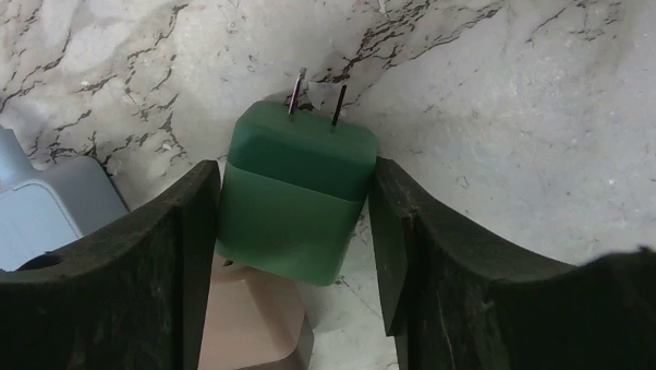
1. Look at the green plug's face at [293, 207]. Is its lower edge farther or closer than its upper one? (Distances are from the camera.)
Farther.
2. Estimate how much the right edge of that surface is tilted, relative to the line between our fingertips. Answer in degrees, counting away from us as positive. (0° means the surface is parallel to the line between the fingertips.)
-4
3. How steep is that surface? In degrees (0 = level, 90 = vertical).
4 degrees.
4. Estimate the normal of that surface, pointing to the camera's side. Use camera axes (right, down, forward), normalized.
[-0.03, 0.39, -0.92]
